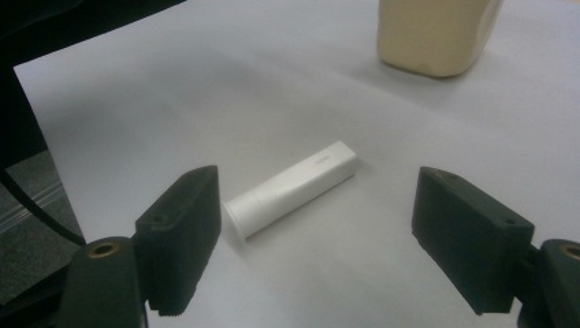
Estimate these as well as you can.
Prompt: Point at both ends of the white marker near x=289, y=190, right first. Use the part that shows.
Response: x=355, y=152 and x=222, y=229

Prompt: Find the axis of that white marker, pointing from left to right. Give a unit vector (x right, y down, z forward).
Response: x=0.83, y=-0.45, z=0.31

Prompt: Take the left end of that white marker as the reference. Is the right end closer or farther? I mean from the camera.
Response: Farther.

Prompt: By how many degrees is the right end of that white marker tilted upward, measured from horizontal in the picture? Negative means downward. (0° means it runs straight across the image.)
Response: 30

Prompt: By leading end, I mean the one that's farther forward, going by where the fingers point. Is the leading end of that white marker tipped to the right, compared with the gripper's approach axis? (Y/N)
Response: Y

